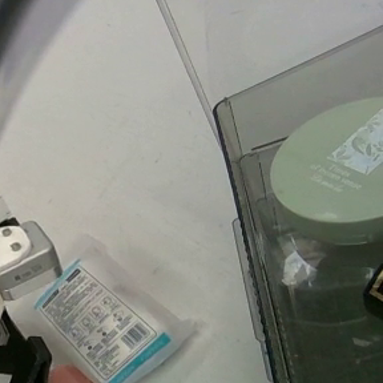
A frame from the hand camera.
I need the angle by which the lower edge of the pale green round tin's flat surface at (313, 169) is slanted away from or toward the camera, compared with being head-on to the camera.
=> 40° toward
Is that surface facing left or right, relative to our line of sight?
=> left
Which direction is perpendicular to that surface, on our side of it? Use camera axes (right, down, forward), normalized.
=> x=-0.27, y=-0.61, z=-0.74
